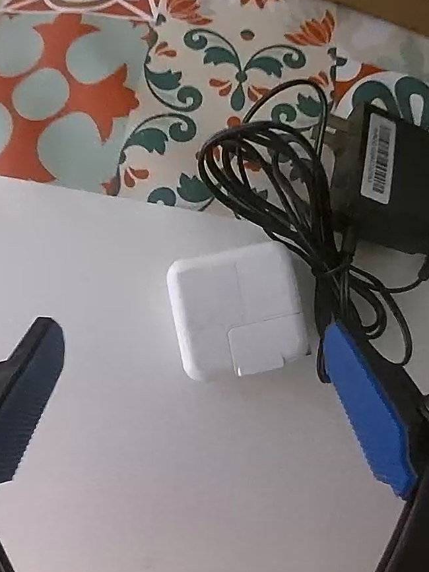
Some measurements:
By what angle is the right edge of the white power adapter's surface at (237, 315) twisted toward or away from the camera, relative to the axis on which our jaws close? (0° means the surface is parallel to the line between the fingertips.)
3 degrees toward the camera

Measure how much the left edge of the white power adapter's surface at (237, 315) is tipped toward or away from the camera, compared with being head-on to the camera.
4 degrees toward the camera

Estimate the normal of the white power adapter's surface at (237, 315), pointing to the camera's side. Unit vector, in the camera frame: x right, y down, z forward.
(0.02, -0.03, -1.00)

